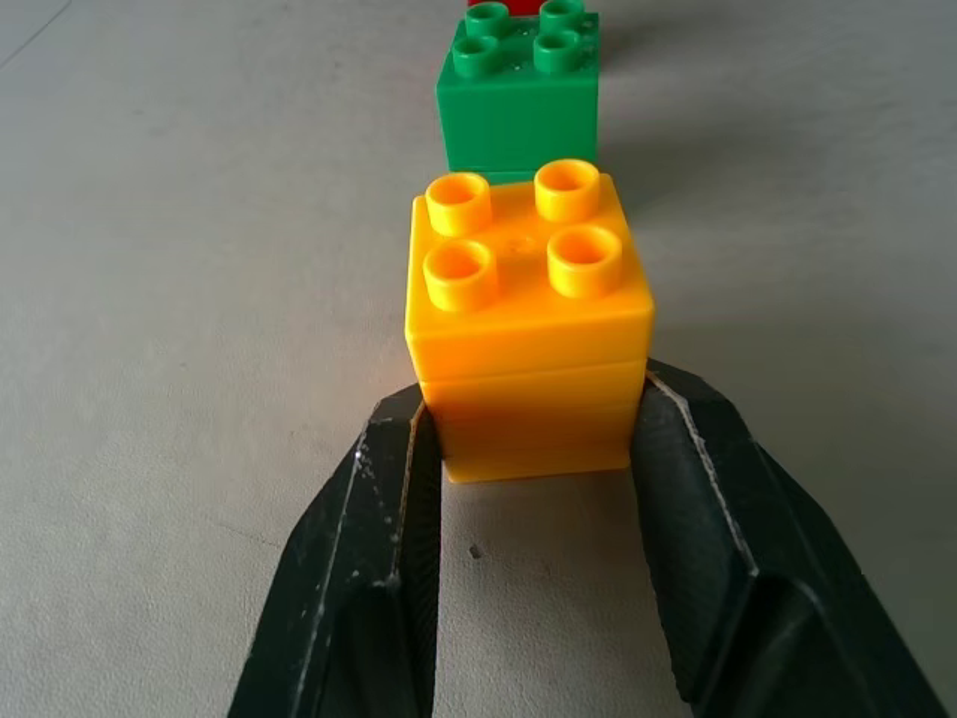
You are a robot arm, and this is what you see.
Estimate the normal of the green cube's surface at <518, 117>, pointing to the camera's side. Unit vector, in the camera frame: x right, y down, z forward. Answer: x=-0.11, y=0.79, z=-0.60
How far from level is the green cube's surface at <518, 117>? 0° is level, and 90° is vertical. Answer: 89 deg
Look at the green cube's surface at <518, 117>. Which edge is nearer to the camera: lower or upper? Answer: the upper edge
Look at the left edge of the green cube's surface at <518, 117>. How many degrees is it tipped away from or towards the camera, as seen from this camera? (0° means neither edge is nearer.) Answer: 4 deg away from the camera
